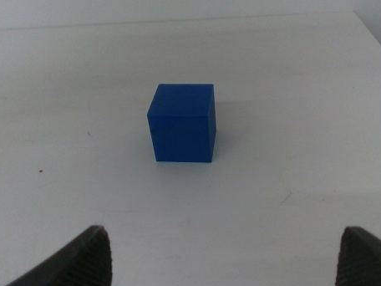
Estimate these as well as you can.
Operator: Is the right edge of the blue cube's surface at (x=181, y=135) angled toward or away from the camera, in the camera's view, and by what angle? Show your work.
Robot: Normal (right, down, forward): [-0.12, 0.62, -0.78]
Result: Toward by 10°.
